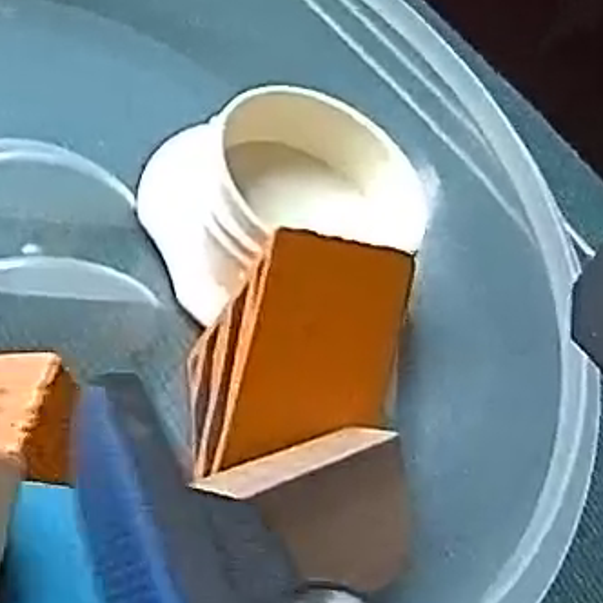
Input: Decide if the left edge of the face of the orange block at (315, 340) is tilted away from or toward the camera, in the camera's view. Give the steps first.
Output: Normal (right, down, forward): [0.41, 0.11, -0.90]
Result: toward the camera
